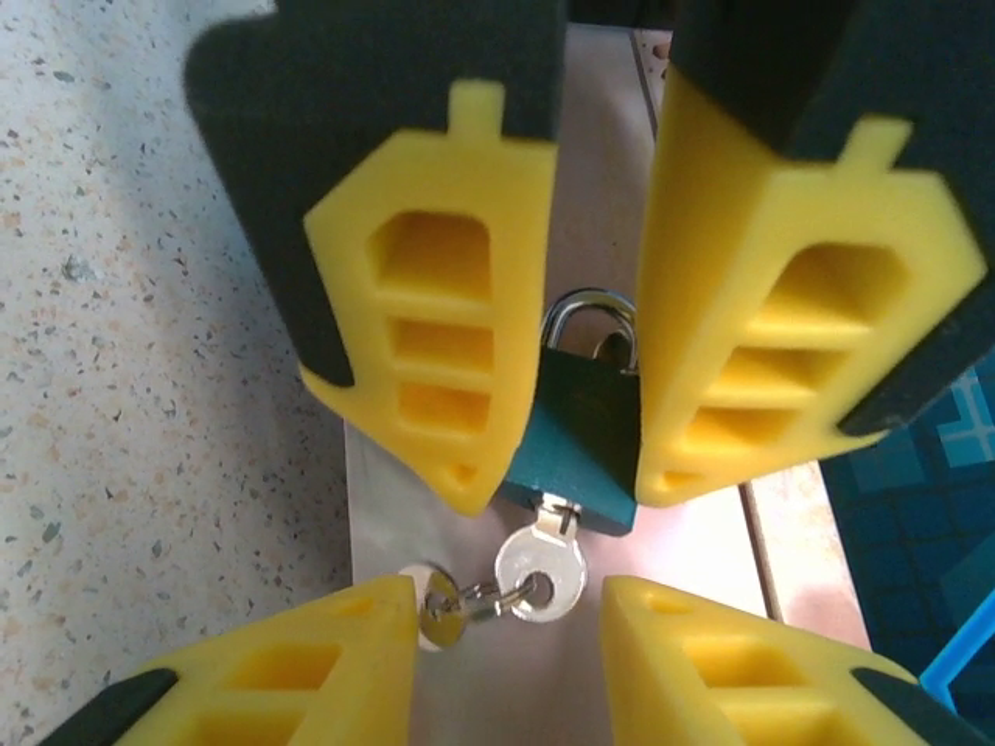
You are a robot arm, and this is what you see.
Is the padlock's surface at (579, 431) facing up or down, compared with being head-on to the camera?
up

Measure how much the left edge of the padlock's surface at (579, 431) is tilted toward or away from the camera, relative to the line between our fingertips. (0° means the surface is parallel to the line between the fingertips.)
toward the camera by 9°

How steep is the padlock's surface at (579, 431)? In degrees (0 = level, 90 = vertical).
47°

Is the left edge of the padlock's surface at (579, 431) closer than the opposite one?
yes

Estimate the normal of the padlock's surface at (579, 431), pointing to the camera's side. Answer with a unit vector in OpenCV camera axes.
x=0.13, y=-0.48, z=-0.87

